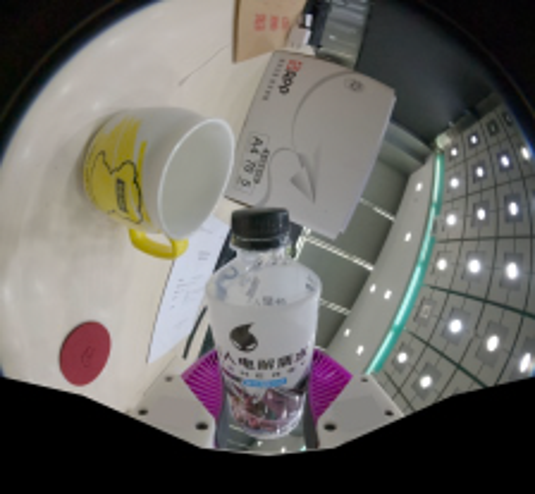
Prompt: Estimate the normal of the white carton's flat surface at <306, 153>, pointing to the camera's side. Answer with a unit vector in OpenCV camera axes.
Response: x=-0.29, y=0.36, z=-0.89

